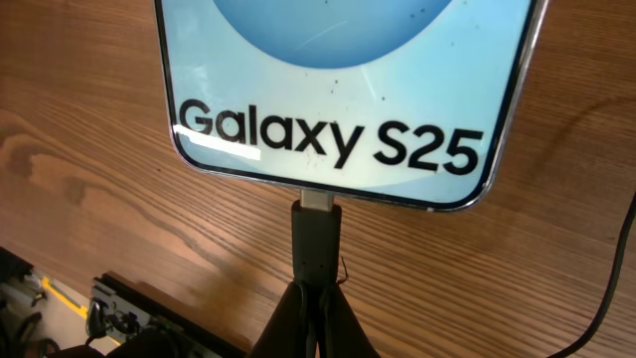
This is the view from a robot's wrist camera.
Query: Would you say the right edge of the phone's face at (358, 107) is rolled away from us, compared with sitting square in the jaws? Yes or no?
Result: No.
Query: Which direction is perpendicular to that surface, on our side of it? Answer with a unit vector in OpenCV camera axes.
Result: x=-0.23, y=0.33, z=-0.92
